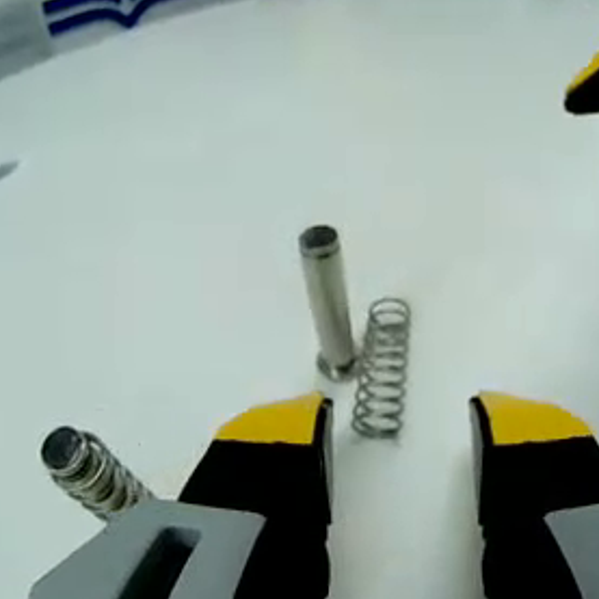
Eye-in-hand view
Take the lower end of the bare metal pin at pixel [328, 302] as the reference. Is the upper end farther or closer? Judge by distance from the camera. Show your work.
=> Ends: upper [316, 225]; lower [342, 379]
Axis, lower to upper (right, down, forward): (-0.15, -0.69, -0.71)
Result: closer
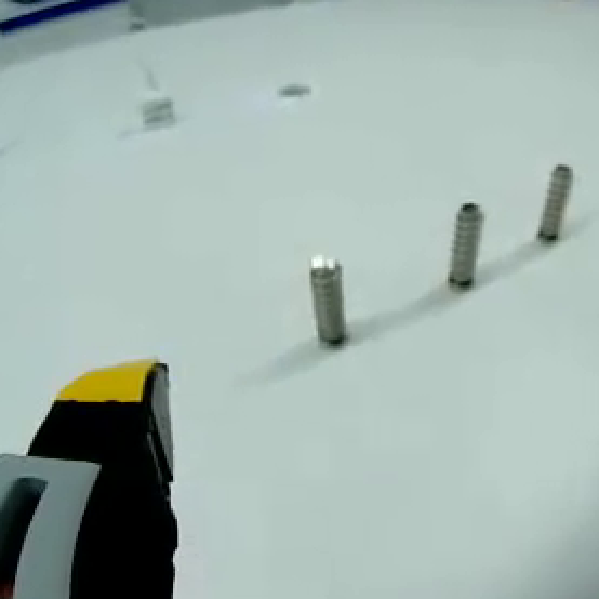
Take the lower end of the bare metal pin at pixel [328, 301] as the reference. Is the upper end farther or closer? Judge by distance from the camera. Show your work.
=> Ends: upper [324, 257]; lower [333, 345]
Axis, lower to upper (right, down, forward): (-0.10, -0.70, -0.70)
Result: closer
